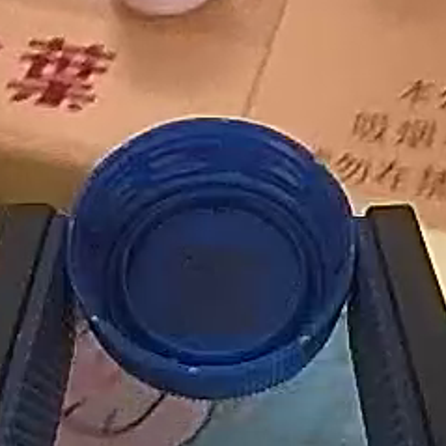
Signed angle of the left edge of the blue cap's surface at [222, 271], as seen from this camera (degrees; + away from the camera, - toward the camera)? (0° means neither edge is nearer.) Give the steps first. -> Normal (right, down, forward): x=-0.13, y=-0.21, z=-0.97
Result: 8
